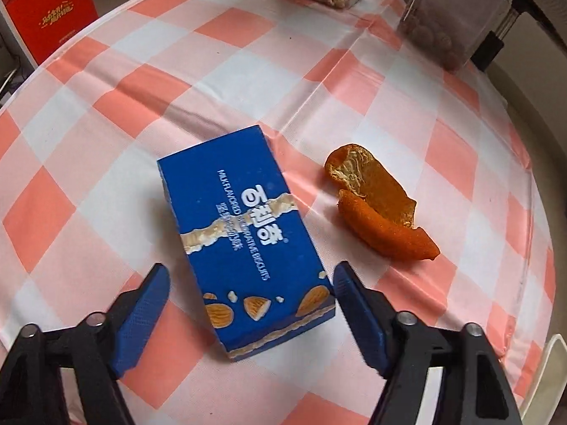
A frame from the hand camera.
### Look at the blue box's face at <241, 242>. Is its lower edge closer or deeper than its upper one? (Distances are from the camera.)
Closer.

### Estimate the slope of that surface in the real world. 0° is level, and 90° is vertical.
2°.

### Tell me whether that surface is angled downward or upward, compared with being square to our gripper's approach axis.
Up.

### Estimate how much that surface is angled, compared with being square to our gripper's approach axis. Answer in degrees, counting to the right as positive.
0

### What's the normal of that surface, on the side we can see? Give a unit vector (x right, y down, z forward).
x=0.13, y=-0.31, z=-0.94

